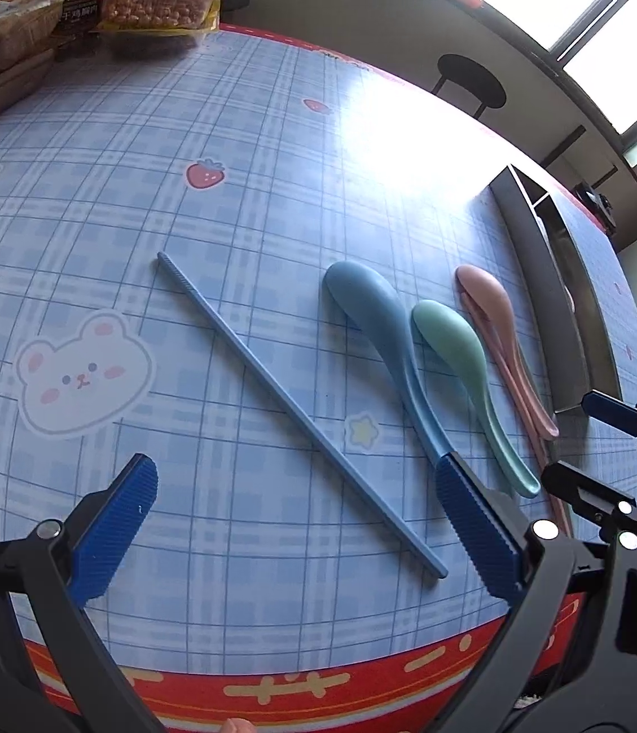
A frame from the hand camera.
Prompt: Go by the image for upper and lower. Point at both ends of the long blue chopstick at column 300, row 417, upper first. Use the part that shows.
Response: column 160, row 251 and column 446, row 576

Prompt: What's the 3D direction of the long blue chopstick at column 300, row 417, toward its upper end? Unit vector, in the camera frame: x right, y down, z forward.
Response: [-0.66, -0.75, -0.01]

